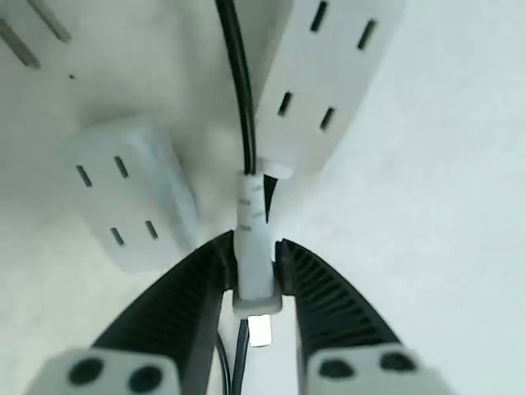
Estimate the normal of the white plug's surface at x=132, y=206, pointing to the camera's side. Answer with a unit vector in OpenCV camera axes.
[0.03, 0.48, -0.88]
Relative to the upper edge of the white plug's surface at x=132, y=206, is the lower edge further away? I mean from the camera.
Yes
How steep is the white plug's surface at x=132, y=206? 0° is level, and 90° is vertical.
4 degrees
